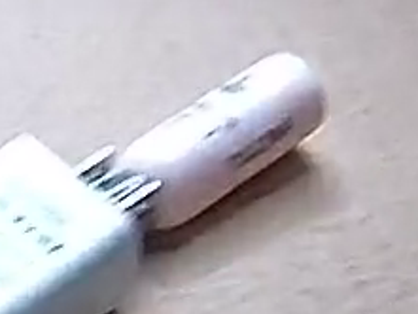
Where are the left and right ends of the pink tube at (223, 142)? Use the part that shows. (128, 211) and (318, 73)
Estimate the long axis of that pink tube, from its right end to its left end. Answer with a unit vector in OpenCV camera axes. x=-0.67, y=0.49, z=-0.56
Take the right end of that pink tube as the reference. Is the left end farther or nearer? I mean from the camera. Nearer
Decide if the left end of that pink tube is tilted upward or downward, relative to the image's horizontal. Downward
